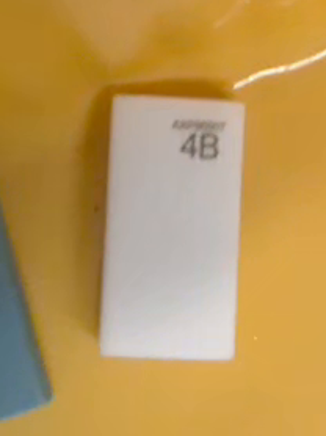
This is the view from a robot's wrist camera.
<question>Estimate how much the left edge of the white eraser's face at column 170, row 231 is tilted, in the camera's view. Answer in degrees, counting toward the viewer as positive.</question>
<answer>-1</answer>
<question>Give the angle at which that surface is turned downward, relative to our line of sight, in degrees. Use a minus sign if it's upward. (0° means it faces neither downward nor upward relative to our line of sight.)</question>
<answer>0</answer>
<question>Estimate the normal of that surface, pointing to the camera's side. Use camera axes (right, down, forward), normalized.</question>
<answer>[-0.02, -0.01, -1.00]</answer>
